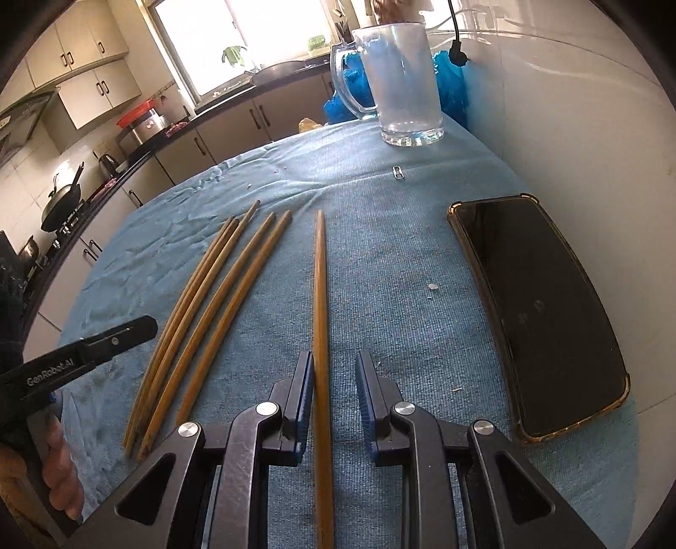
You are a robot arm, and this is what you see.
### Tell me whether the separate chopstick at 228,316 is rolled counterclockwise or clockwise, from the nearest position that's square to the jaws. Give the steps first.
Ends: upper 290,211; lower 178,426
Axis, lower to upper (right, down, forward): [0.30, -0.78, 0.55]
Fingers: [-0.02, -0.19, 0.98]
Result: Clockwise.

